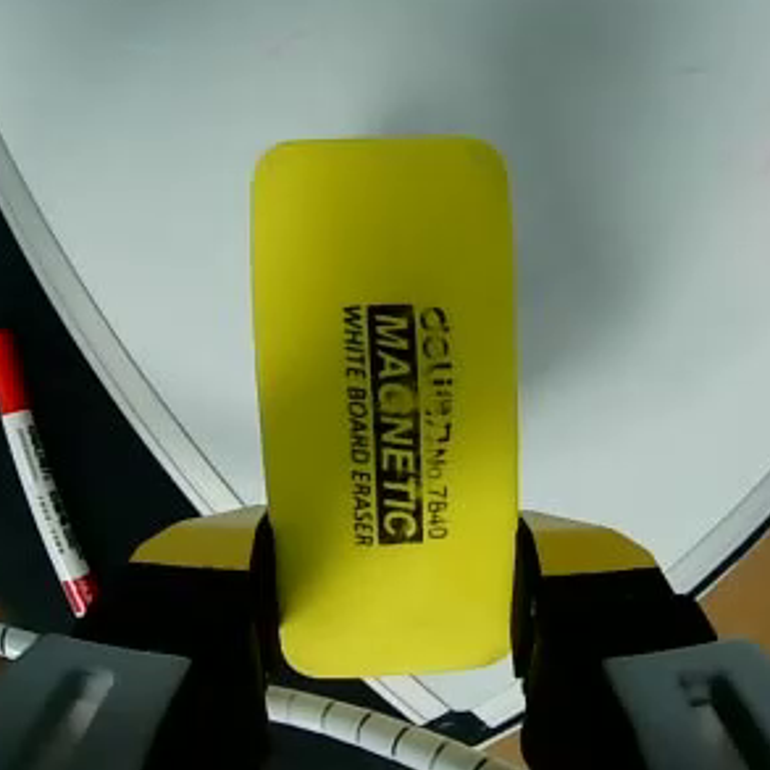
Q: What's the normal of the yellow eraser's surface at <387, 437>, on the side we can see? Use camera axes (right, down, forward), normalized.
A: [0.05, 0.06, -1.00]
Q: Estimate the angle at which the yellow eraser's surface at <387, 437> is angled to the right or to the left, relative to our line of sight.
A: To the right by 3°.
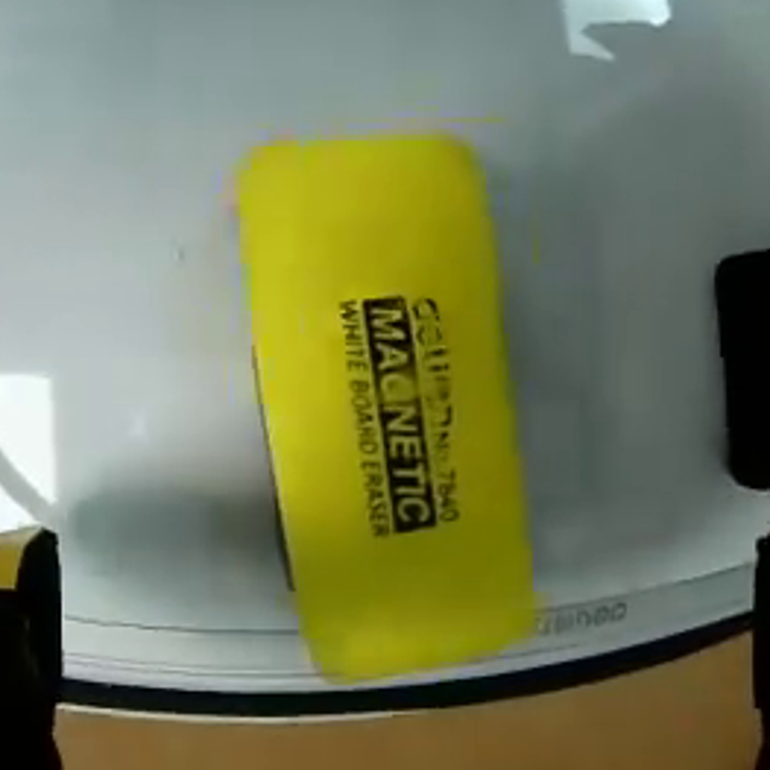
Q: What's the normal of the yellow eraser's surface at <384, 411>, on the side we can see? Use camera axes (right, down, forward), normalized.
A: [0.15, 0.06, -0.99]
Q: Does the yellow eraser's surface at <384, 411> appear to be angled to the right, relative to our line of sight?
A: Yes.
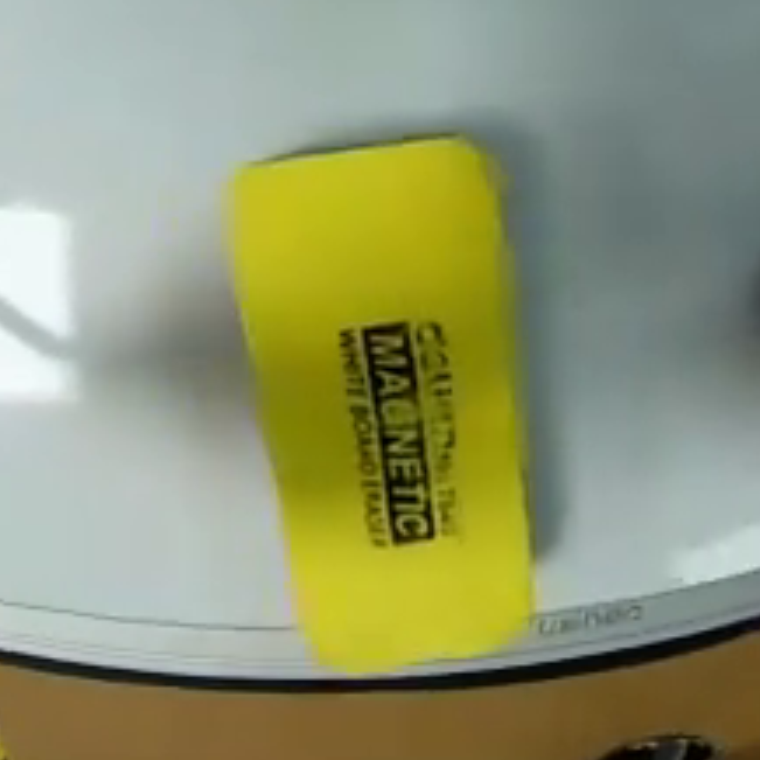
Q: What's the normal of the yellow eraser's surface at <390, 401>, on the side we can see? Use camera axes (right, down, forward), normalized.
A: [0.05, 0.29, -0.95]
